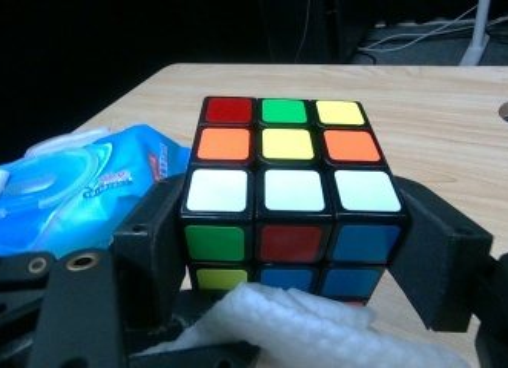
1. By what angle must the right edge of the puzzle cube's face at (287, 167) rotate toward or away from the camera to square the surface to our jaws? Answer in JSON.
{"turn": "toward", "degrees": 2}
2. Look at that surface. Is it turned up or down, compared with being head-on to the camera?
up
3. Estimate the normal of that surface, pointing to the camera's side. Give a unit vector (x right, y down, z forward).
x=0.05, y=-0.65, z=-0.76
